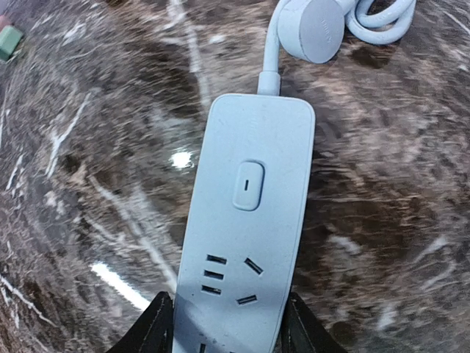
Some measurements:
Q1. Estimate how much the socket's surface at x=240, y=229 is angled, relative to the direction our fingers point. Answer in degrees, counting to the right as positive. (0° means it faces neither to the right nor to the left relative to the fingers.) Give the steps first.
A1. Normal (right, down, forward): (-0.19, -0.20, -0.96)
Fingers: (-0.02, -0.43, 0.90)
Result: -15

